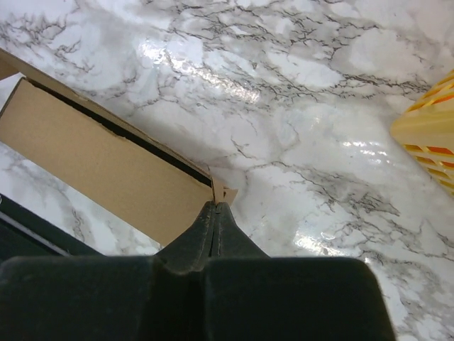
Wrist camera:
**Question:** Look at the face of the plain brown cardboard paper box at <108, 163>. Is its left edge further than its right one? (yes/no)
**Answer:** yes

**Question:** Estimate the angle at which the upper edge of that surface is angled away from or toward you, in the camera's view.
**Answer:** 0 degrees

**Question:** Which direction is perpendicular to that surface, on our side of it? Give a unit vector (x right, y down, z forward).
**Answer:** (-0.17, 0.02, -0.99)

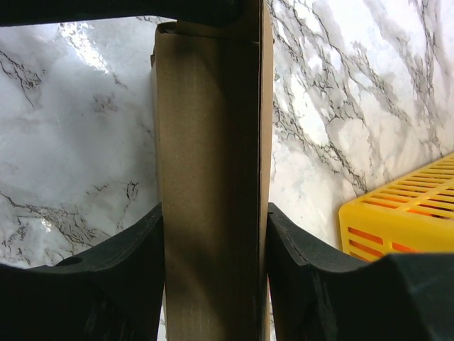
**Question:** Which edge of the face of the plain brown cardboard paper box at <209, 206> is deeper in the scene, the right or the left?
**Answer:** left

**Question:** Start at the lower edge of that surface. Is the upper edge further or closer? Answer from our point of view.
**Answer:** closer

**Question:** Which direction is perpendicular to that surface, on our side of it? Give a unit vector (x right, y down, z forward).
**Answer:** (-0.09, 0.19, -0.98)

